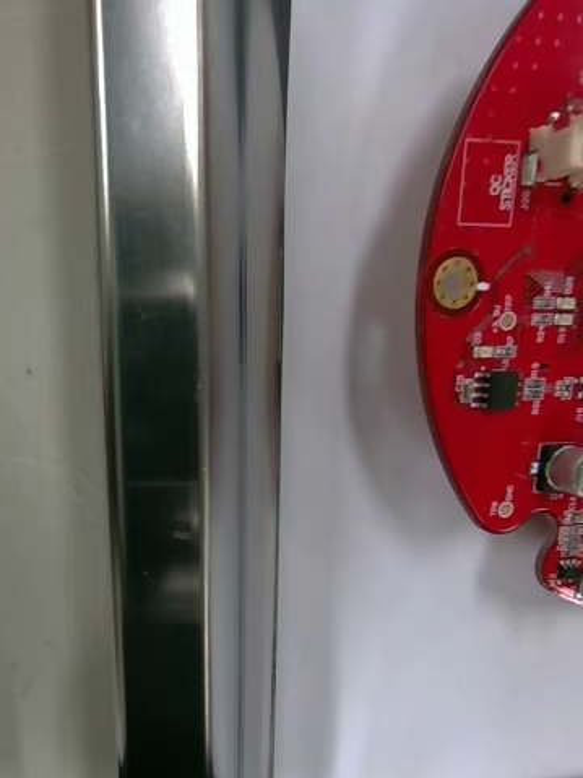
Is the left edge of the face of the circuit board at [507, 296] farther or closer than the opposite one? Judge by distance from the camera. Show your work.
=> Normal (right, down, forward): [0.33, 0.08, -0.94]
Result: Closer.
